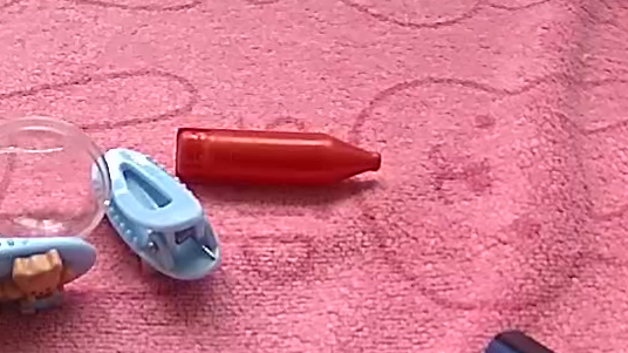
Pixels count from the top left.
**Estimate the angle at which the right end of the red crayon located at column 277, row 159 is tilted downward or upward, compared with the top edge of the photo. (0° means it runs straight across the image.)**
Downward by 2°.

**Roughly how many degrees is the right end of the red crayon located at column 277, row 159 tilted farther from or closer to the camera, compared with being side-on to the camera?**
Farther from the camera by 4°.

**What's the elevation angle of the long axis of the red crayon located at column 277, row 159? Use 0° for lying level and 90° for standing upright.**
0°.

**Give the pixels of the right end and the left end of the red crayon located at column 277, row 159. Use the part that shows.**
column 380, row 163 and column 175, row 154

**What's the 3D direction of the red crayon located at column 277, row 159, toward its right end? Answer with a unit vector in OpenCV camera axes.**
[0.99, 0.04, 0.11]

